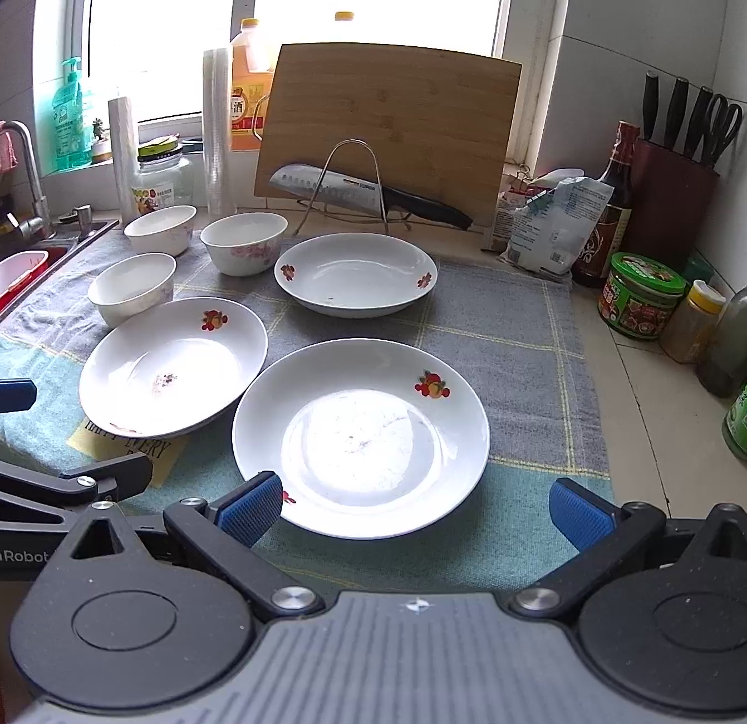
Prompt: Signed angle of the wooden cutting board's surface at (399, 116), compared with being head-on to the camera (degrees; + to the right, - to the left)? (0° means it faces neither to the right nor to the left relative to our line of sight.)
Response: -8

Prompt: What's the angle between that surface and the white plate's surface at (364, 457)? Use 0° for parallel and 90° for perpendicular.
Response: 71°.

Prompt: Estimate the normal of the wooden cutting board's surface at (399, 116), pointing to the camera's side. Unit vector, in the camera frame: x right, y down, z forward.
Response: (-0.19, 0.35, -0.92)

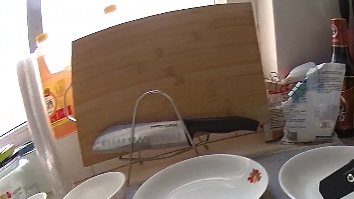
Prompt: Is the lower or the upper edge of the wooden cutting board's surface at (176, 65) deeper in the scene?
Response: Upper.

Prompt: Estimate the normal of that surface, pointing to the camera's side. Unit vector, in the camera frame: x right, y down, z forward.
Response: (-0.06, -0.16, -0.99)

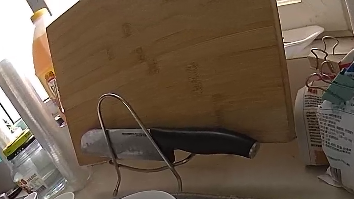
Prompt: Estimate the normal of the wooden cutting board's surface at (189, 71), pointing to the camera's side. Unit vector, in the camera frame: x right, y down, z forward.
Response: (-0.63, 0.13, -0.76)

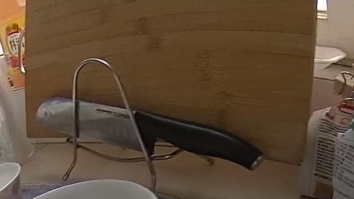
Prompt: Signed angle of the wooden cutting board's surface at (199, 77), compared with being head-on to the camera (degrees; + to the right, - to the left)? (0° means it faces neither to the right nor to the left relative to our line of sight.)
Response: -29

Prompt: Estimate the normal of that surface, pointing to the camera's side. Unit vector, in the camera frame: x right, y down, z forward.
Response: (-0.53, -0.04, -0.85)

